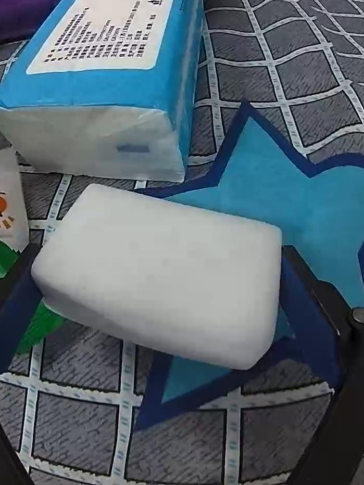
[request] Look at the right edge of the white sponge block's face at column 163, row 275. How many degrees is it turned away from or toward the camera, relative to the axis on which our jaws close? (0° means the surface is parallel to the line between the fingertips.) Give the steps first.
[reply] Normal (right, down, forward): x=0.05, y=-0.59, z=-0.81
Line between the fingertips: x=1.00, y=-0.01, z=0.07
Result: 0 degrees.
